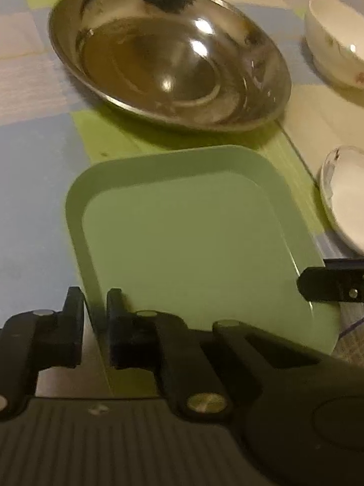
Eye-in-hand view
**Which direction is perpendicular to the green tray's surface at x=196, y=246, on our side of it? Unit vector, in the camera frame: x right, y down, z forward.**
x=0.32, y=-0.37, z=-0.88

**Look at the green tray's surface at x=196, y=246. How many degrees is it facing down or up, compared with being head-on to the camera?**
up by 22 deg

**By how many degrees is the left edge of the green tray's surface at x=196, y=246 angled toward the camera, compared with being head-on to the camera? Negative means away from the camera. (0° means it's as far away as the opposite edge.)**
22

